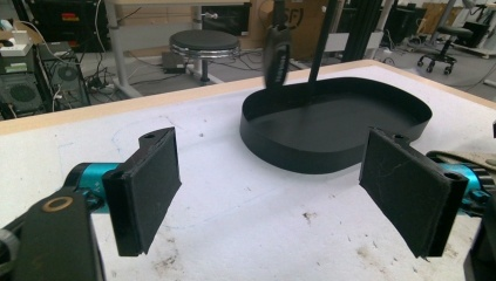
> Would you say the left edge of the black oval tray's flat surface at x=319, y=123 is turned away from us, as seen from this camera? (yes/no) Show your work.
Normal (right, down, forward): [0.12, -0.81, -0.58]
Result: No
